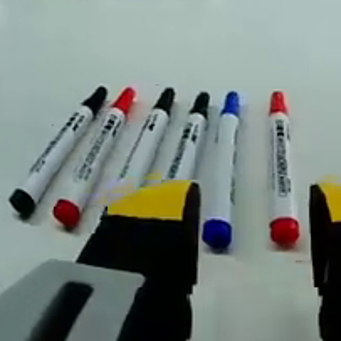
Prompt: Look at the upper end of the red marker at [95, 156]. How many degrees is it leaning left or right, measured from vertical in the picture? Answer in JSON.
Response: {"direction": "right", "degrees": 27}

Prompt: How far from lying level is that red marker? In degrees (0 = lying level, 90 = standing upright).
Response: 0°

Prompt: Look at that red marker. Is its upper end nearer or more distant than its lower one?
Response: more distant

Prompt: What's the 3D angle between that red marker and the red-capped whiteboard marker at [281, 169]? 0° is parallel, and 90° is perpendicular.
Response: 3°

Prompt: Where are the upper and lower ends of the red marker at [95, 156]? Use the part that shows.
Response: [131, 88] and [61, 225]

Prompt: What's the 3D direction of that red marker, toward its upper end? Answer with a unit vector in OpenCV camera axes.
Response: (0.18, -0.69, 0.70)

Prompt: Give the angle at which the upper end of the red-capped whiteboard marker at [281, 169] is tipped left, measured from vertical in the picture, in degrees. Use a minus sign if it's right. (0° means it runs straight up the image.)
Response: 2

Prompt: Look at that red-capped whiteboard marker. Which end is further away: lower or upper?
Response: upper

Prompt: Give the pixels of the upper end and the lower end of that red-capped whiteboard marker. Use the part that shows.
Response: [277, 91] and [284, 246]

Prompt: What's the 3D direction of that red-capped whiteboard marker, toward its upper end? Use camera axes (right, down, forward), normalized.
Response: (0.23, -0.68, 0.69)

